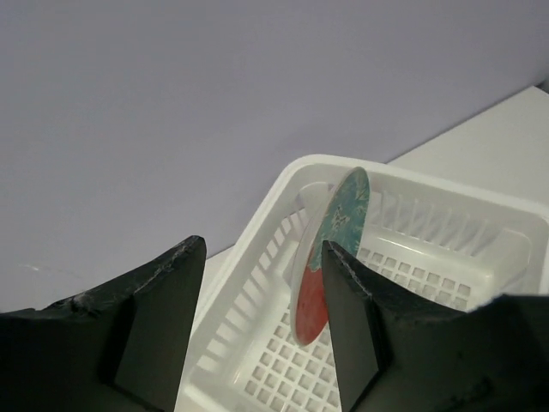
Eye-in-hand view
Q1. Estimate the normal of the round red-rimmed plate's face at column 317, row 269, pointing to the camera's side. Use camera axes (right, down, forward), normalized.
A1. [0.87, 0.20, -0.45]

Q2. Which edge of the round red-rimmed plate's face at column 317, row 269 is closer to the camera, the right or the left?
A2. left

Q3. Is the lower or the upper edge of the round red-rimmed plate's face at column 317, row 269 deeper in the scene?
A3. lower

